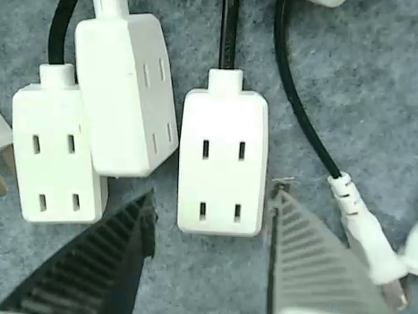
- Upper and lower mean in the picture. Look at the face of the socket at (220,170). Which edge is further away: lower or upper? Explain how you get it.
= Normal (right, down, forward): x=-0.02, y=0.24, z=-0.97
Result: The lower edge
